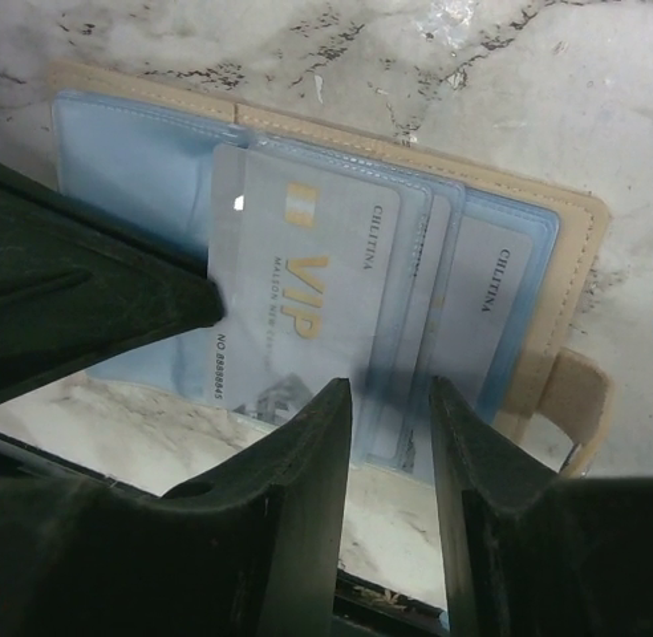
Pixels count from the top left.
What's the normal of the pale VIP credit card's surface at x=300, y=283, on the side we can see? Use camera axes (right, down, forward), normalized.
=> (-0.39, 0.37, -0.84)
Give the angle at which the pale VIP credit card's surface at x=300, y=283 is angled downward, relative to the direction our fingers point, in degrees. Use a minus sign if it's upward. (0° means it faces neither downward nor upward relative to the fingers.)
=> -27
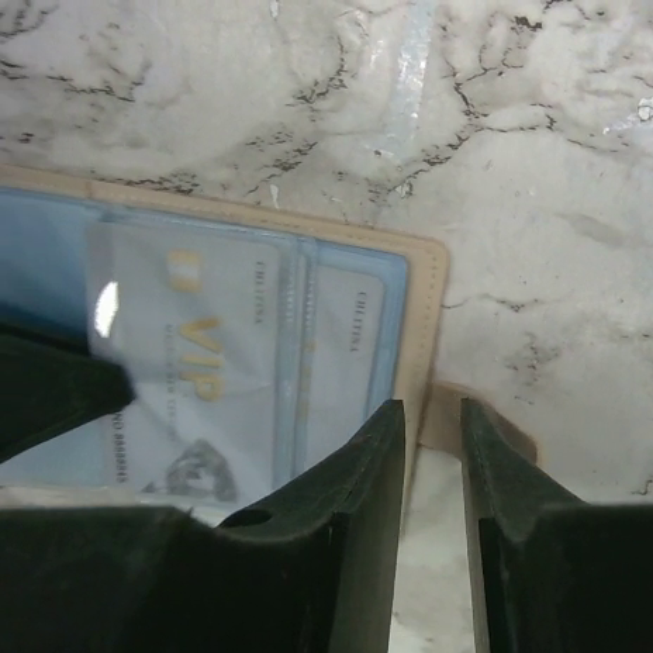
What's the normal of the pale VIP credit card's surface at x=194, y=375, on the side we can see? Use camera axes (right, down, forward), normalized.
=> (-0.24, 0.25, -0.94)
